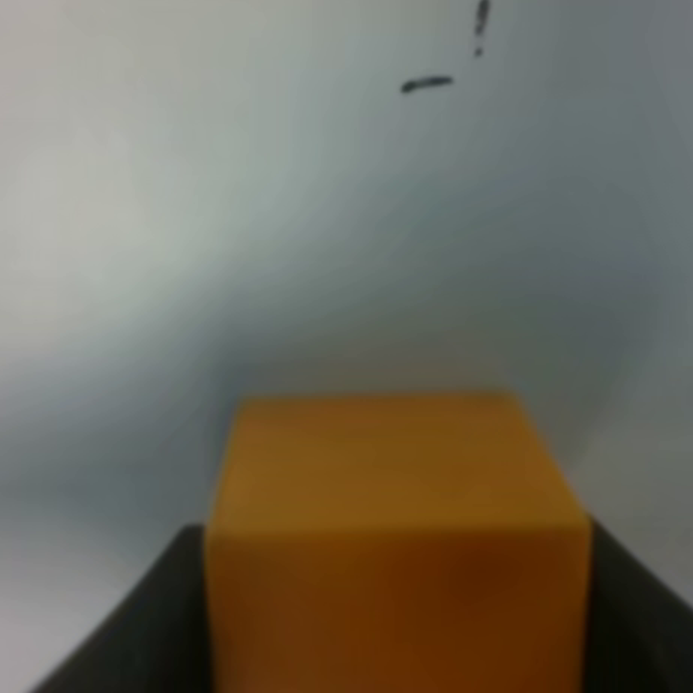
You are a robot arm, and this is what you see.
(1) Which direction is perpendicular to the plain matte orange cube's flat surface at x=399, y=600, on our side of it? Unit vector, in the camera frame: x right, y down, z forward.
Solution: (0.06, 0.18, -0.98)
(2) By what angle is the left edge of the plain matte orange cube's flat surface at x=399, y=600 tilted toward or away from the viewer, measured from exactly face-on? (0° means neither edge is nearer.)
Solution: toward by 7 degrees
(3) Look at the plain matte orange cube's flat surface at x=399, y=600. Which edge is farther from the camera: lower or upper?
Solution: lower
